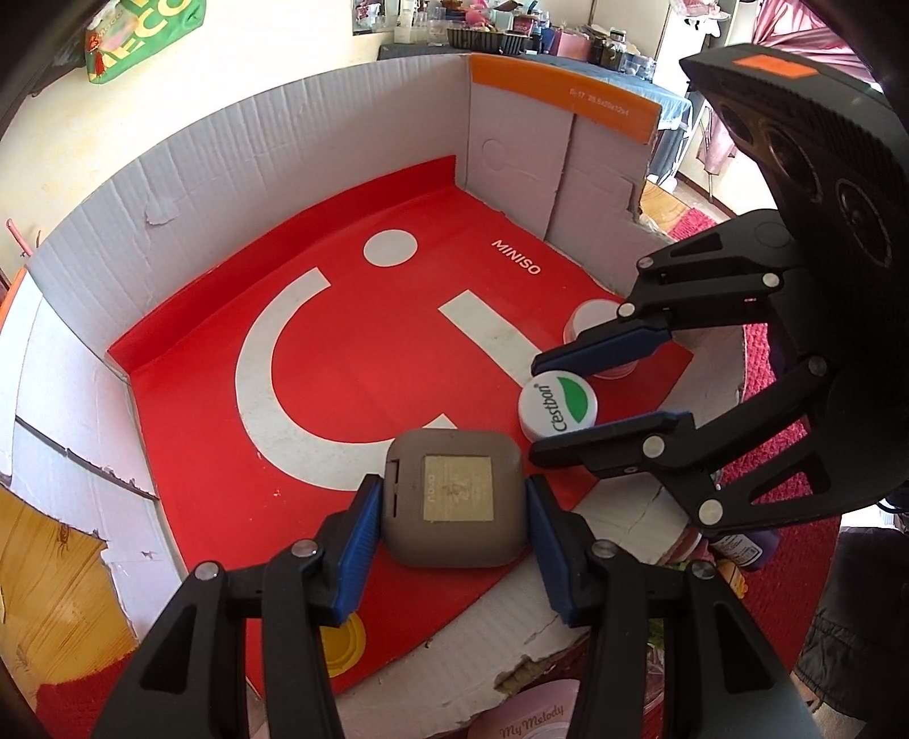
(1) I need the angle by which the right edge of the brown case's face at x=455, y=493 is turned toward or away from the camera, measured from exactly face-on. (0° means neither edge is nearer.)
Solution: away from the camera by 1°
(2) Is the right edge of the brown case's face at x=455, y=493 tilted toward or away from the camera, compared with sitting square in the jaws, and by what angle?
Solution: 0°
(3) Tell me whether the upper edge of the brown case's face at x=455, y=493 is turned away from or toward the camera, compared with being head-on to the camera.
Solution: away from the camera
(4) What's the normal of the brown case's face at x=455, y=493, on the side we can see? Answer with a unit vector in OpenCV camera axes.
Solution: (0.01, -0.58, -0.81)
